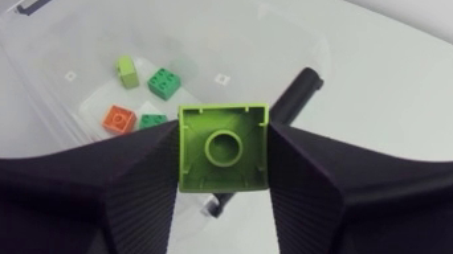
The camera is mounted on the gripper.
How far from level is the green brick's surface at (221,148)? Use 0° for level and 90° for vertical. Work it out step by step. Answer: Normal (right, down, forward): (0.03, 0.10, -0.99)
Up: (-0.01, -0.45, -0.89)
Result: 33 deg.
